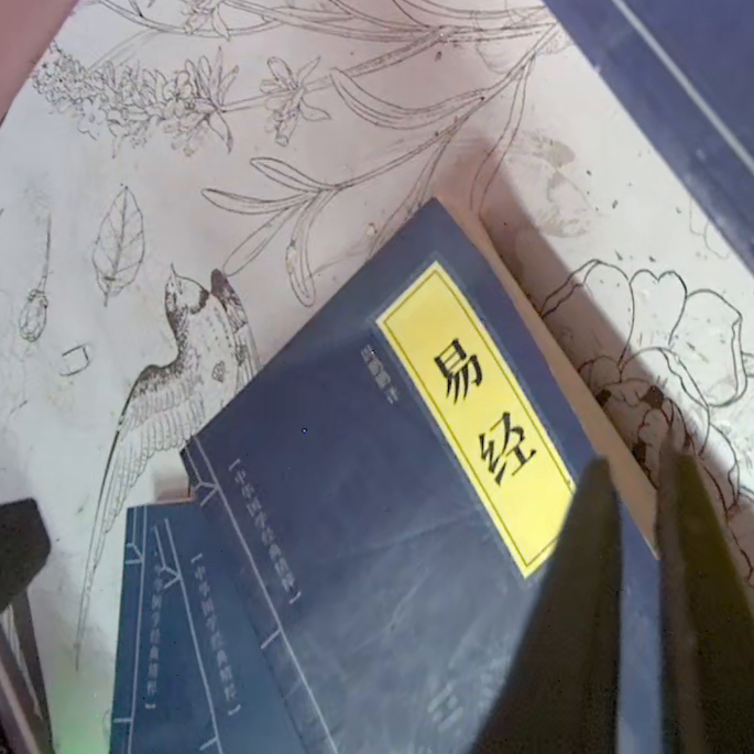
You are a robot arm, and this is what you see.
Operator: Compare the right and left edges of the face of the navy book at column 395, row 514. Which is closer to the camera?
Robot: Right.
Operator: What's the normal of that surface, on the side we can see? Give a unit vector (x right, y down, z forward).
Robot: x=-0.55, y=0.06, z=-0.84
